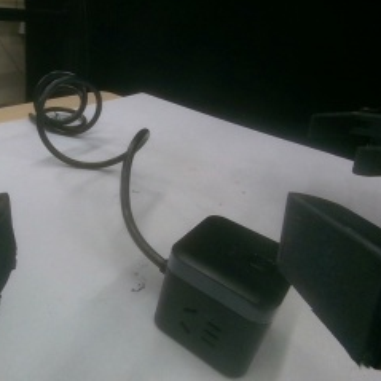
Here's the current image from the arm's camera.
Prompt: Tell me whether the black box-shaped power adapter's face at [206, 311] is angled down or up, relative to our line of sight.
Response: down

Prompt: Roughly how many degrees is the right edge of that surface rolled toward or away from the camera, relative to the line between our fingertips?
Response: toward by 39°

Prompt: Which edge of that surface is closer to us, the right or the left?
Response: right

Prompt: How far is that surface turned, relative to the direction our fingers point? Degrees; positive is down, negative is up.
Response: 5

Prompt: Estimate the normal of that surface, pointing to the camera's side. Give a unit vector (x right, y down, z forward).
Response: (-0.45, 0.30, -0.84)

